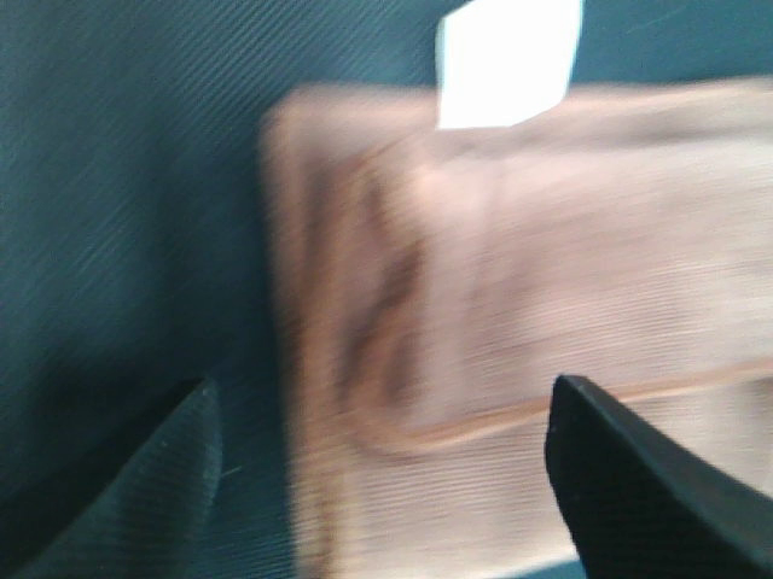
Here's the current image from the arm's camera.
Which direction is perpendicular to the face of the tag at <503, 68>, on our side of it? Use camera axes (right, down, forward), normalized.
x=0.34, y=0.06, z=-0.94
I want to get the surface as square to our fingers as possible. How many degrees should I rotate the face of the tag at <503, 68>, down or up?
turn it 20° down
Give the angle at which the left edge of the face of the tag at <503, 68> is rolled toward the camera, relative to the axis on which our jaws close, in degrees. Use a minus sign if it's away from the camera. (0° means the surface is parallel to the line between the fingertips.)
19
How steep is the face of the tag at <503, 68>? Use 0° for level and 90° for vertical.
1°
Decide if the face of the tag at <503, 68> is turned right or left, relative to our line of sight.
right
